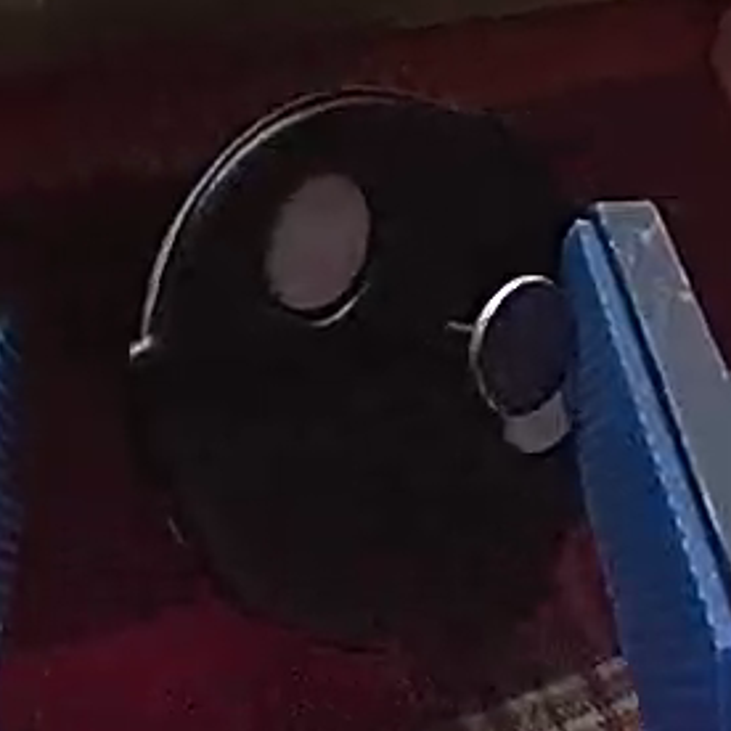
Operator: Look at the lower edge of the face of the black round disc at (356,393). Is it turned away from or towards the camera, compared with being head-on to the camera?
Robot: away
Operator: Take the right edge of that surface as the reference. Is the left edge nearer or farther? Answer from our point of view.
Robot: nearer
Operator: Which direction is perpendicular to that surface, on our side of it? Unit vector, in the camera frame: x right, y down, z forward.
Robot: x=0.39, y=0.12, z=-0.91
